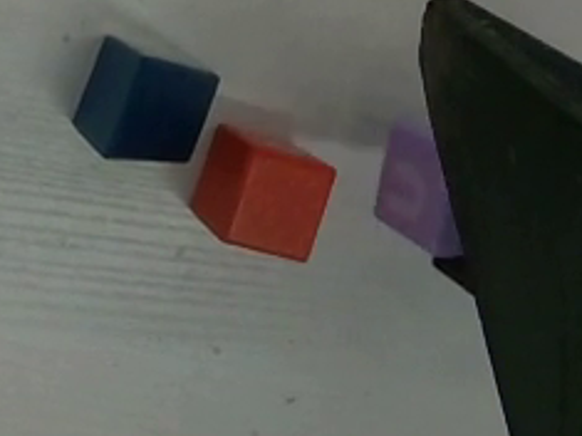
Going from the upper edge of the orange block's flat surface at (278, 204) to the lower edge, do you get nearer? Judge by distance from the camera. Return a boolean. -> false
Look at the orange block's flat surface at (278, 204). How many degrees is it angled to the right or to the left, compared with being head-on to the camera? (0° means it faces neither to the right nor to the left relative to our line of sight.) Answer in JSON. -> {"direction": "right", "degrees": 24}
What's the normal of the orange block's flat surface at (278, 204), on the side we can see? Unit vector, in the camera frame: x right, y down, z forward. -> [0.41, 0.31, -0.86]
